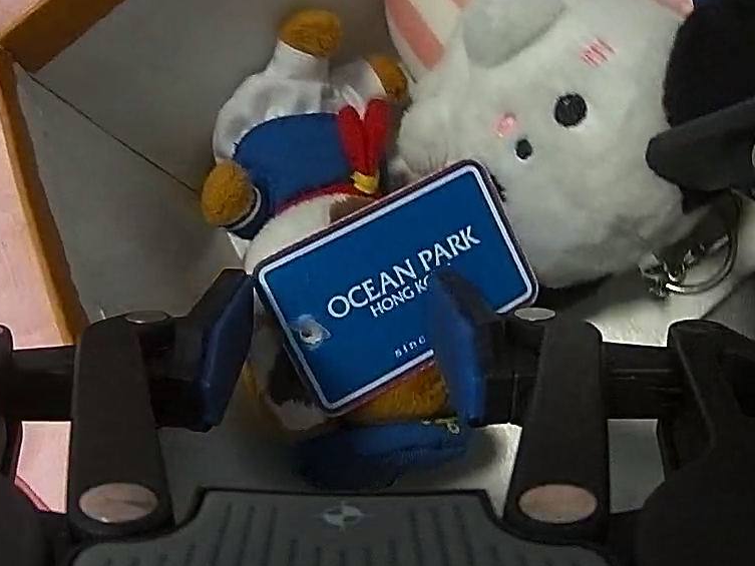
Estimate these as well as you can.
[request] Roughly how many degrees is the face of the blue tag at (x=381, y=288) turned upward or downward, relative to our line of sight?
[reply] Upward by 1°
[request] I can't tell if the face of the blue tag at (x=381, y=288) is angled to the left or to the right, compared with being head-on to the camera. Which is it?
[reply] To the right
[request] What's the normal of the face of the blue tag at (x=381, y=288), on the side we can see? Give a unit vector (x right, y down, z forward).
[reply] x=0.18, y=-0.03, z=-0.98
